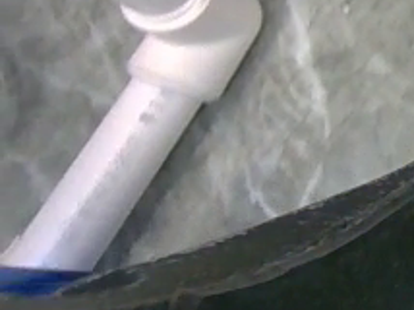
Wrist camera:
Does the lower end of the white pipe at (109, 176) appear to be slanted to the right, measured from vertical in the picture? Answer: no
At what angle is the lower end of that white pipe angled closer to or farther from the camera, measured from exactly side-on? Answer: farther by 6 deg
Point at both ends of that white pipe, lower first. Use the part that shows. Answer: (44, 273) and (167, 88)
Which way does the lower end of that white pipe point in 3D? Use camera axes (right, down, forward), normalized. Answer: x=-0.43, y=0.90, z=0.06
